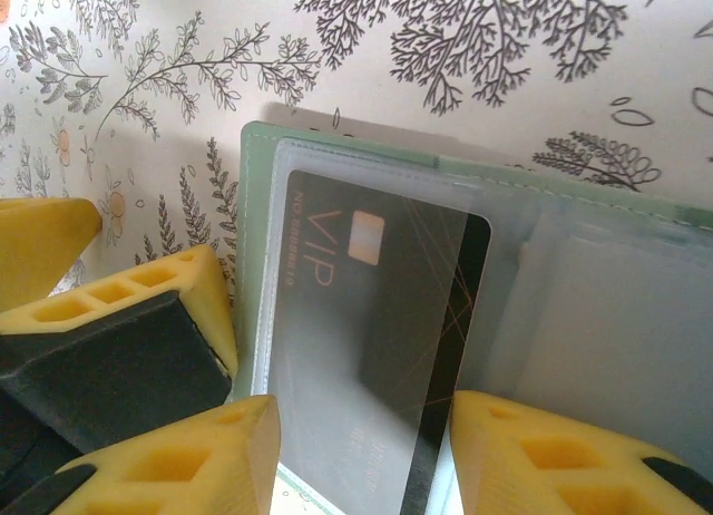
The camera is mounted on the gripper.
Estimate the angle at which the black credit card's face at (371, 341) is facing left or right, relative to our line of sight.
left by 36 deg
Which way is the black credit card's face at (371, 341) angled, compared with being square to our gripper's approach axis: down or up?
up
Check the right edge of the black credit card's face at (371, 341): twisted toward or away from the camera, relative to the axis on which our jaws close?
toward the camera
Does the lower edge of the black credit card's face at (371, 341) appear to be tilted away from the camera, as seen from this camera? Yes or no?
yes
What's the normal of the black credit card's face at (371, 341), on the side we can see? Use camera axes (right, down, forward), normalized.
[-0.59, 0.15, -0.79]
